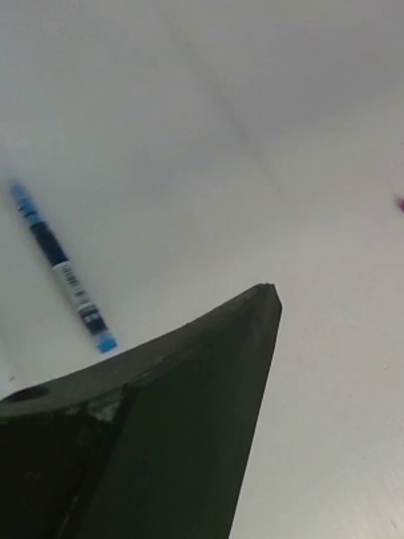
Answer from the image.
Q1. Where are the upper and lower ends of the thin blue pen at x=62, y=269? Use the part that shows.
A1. x=10, y=182 and x=110, y=350

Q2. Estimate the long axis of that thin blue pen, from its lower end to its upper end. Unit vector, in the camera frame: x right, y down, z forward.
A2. [-0.48, -0.85, 0.21]

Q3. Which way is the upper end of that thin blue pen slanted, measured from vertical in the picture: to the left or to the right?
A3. Left

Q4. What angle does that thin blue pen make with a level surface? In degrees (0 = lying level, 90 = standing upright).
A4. 0 deg

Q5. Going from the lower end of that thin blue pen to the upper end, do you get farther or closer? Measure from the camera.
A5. Farther

